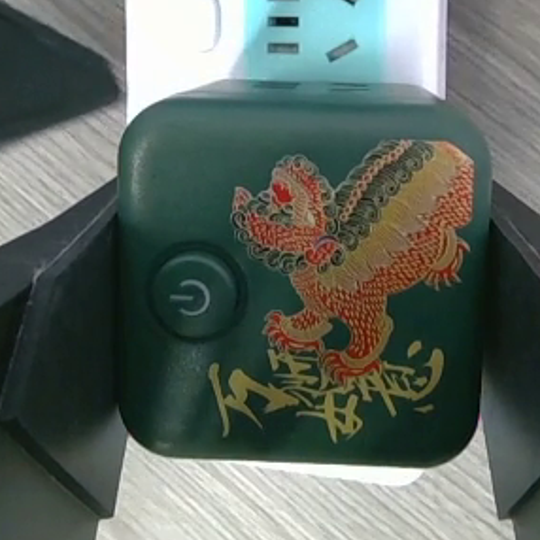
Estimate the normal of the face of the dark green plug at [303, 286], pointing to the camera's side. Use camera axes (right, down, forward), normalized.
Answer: (-0.14, 0.22, -0.97)
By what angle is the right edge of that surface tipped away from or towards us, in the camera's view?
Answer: 6° towards us
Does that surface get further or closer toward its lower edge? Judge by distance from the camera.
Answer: further
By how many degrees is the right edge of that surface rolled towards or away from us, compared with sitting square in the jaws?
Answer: 4° towards us
